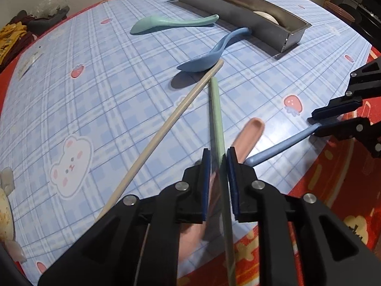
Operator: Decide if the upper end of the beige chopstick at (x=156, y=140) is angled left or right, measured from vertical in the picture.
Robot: right
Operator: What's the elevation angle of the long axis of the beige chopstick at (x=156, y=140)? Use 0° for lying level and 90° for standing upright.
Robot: 1°
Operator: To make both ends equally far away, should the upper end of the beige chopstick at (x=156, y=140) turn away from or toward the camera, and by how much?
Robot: turn it toward the camera by 16°
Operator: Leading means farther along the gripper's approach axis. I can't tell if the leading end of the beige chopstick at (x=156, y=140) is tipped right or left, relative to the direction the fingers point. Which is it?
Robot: right
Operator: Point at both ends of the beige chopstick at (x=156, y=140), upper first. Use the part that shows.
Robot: (x=223, y=60) and (x=98, y=223)
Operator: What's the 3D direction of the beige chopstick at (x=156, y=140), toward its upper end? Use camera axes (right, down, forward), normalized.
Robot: (0.55, -0.79, 0.29)
